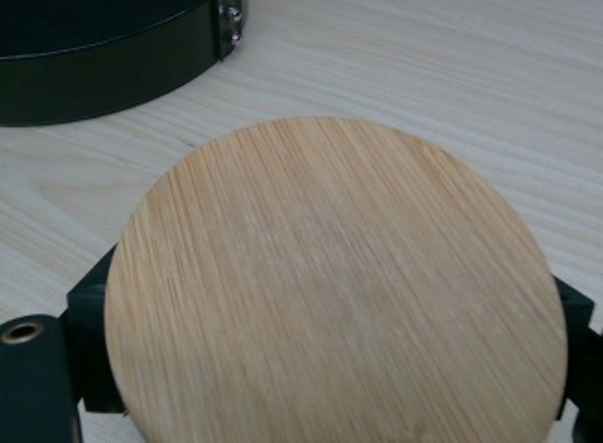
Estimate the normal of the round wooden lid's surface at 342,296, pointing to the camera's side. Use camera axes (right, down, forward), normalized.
x=0.06, y=-0.50, z=-0.86
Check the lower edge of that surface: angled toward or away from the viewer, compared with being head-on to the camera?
toward
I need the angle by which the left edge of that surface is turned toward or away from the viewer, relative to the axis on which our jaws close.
1 deg away
